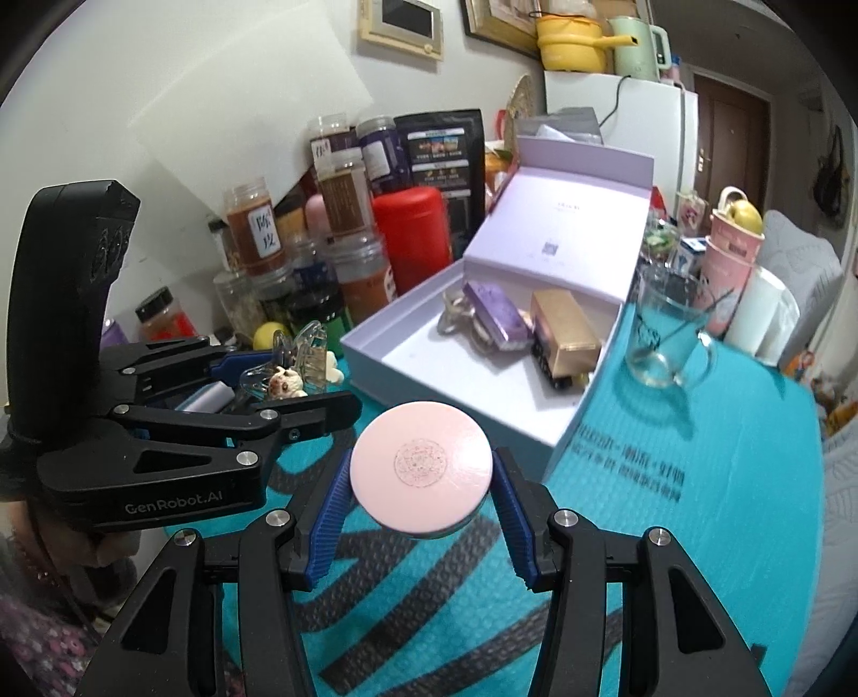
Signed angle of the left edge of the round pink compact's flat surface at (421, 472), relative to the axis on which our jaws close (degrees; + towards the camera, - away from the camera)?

-7

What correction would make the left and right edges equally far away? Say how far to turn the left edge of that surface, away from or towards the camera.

Turn it towards the camera by 7°

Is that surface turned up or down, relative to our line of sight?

Up

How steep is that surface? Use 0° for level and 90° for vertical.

10°

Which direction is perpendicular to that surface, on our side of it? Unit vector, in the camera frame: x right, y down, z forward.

(-0.10, -0.65, -0.75)

